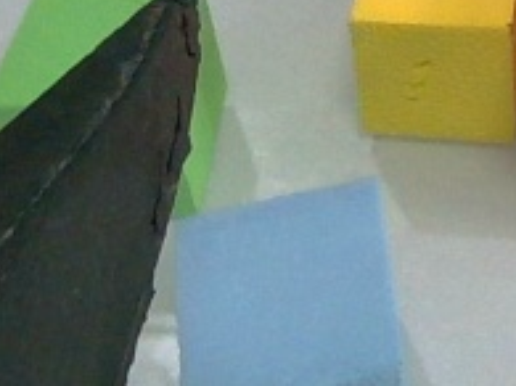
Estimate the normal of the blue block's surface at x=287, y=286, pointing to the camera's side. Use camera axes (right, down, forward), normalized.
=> (-0.16, -0.62, -0.77)
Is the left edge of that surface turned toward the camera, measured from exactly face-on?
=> No.
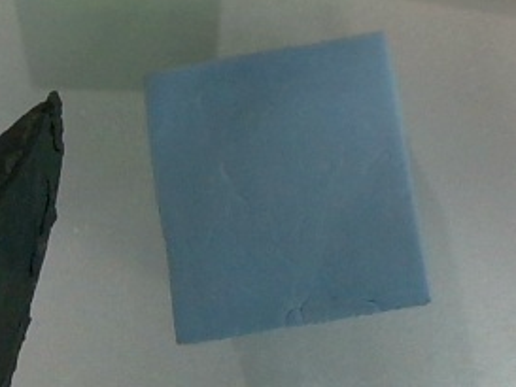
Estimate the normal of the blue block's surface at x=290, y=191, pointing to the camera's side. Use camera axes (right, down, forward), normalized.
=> (-0.13, -0.05, -0.99)
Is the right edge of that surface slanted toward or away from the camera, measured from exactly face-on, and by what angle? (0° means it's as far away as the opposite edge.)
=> Toward the camera by 5°.
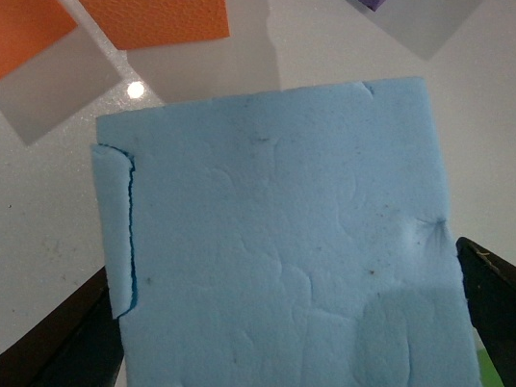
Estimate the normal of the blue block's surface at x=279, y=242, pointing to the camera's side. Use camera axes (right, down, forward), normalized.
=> (0.02, -0.10, -1.00)
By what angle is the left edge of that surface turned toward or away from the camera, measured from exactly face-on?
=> Toward the camera by 4°.
